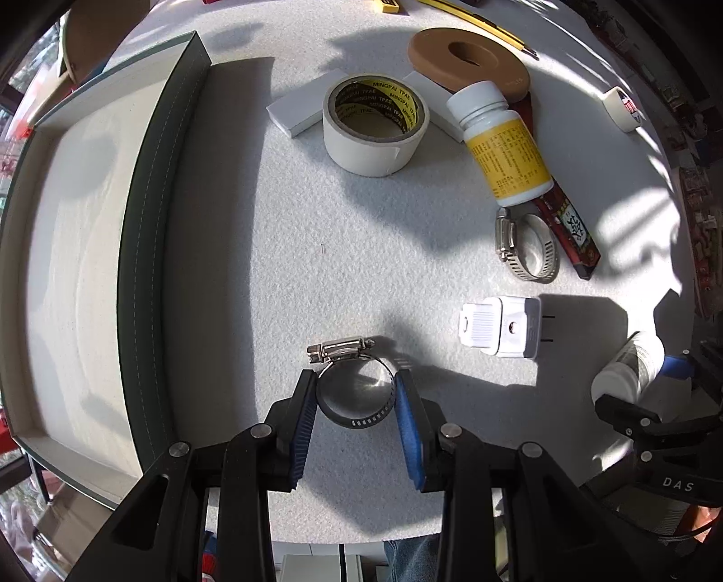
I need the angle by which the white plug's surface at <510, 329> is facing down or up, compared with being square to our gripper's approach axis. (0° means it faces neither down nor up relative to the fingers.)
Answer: 14 degrees up.
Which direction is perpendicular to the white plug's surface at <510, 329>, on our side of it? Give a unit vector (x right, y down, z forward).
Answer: x=0.00, y=-0.04, z=-1.00
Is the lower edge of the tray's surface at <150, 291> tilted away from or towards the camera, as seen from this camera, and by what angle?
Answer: 2 degrees towards.
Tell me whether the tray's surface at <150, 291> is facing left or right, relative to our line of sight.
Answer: Right.
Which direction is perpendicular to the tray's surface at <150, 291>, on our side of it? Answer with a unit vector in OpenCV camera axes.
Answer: x=0.99, y=0.00, z=0.12
